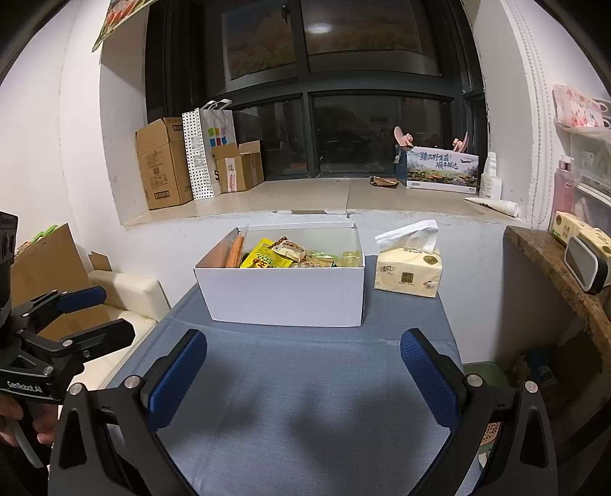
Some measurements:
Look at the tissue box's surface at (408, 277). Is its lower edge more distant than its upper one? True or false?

True

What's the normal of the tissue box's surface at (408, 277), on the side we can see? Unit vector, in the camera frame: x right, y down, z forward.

x=-0.42, y=0.42, z=-0.81

